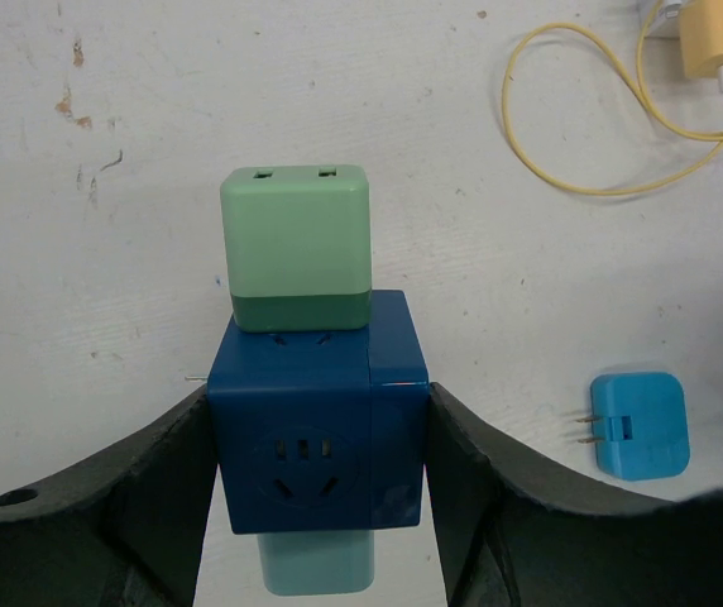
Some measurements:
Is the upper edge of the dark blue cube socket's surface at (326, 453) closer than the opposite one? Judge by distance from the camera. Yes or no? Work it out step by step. Normal (right, down, forward): (0.07, 0.34, -0.94)
Result: Yes.
